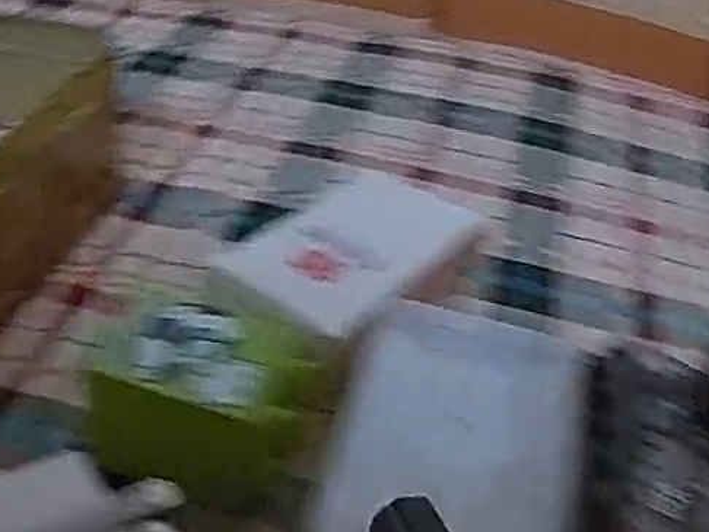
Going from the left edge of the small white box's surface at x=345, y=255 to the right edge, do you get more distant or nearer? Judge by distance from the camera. more distant
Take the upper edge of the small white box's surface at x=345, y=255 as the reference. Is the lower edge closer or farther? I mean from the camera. closer
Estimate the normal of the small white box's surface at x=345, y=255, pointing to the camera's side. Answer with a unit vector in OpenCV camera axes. (0.14, -0.81, -0.57)
